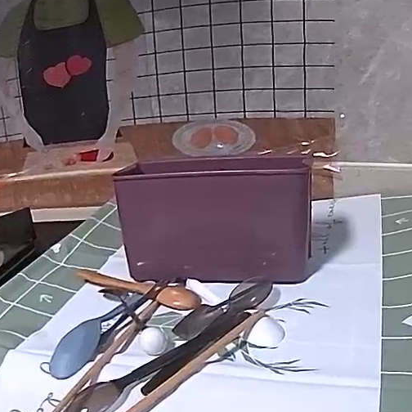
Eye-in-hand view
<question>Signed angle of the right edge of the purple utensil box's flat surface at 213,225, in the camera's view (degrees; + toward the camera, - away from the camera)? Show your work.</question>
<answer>Normal (right, down, forward): (-0.26, 0.28, -0.92)
Result: 15</answer>
